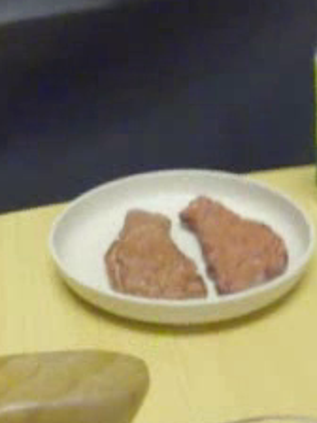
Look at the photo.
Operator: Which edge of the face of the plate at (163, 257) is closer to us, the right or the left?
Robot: The right edge
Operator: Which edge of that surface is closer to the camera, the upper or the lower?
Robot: The lower edge
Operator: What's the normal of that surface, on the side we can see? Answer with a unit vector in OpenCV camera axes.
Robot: (-0.10, -0.86, -0.51)
